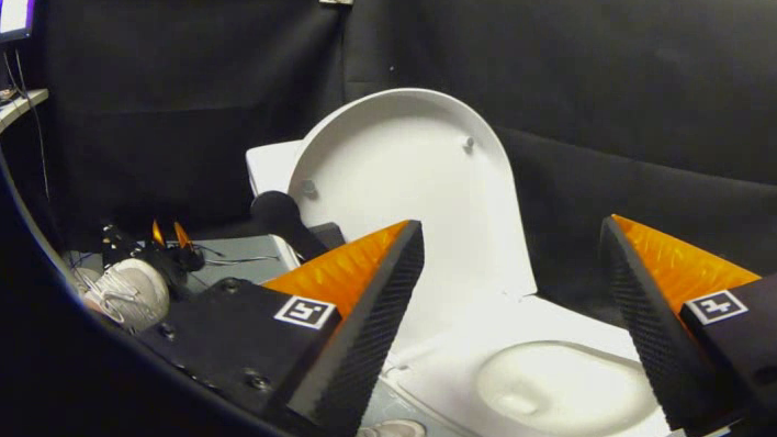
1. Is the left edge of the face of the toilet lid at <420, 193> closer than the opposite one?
Yes.
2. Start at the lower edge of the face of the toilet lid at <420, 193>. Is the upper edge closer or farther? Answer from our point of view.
Closer.
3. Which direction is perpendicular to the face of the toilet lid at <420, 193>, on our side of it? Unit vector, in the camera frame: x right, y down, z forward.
[0.49, 0.32, -0.81]
